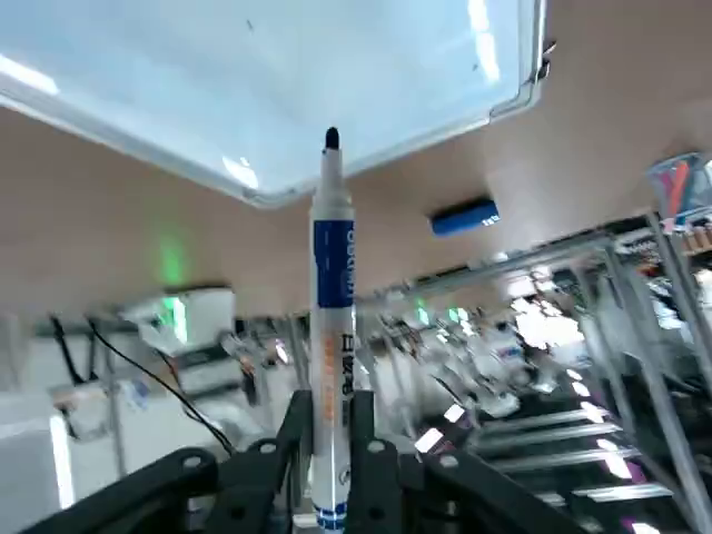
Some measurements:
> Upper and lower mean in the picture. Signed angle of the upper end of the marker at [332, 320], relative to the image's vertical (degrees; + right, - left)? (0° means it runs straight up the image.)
0
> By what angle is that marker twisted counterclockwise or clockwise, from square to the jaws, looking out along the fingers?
1 degree clockwise
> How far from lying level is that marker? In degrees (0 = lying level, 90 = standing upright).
71 degrees
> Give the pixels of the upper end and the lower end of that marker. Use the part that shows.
[333, 128] and [332, 530]
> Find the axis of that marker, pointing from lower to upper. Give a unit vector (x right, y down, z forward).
(0.01, -1.00, -0.06)
